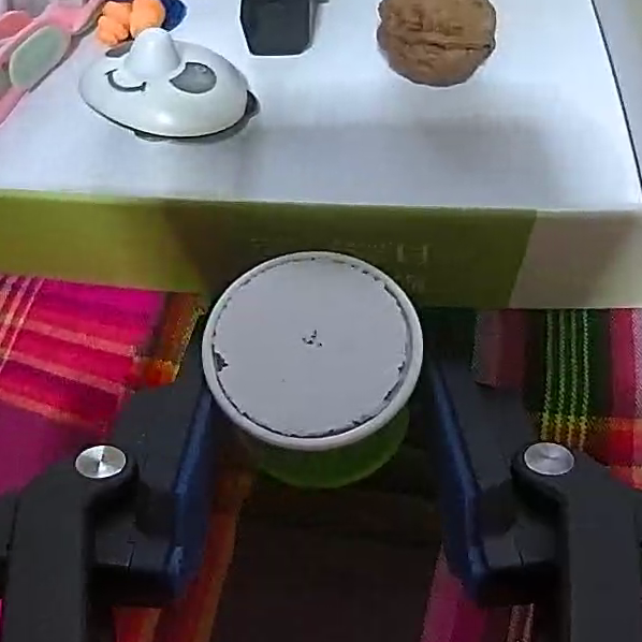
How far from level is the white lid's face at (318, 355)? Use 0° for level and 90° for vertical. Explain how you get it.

Normal (right, down, forward): [-0.04, -0.47, -0.88]
Up: [-0.10, -0.44, -0.89]
Result: 4 degrees

